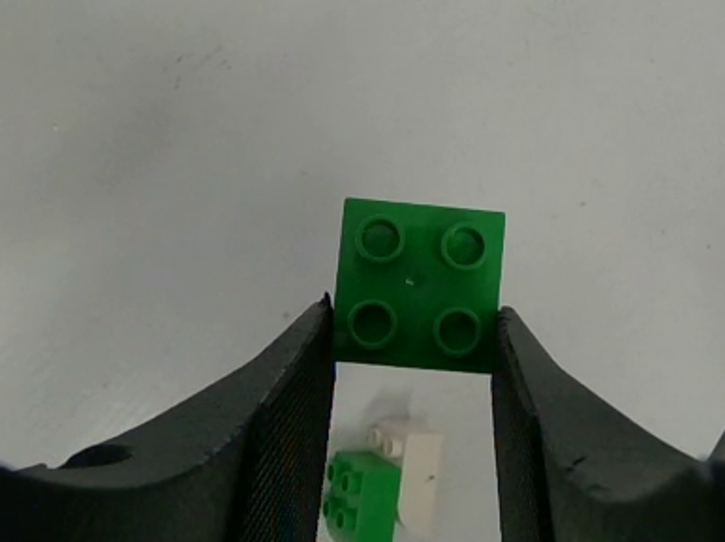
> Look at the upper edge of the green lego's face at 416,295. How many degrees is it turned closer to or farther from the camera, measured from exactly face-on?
3 deg closer.
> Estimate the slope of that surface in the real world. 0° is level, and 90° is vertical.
31 deg.
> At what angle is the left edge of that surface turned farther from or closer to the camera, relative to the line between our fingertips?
1 deg closer.
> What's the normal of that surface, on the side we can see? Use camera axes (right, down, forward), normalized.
(-0.10, 0.02, -0.99)
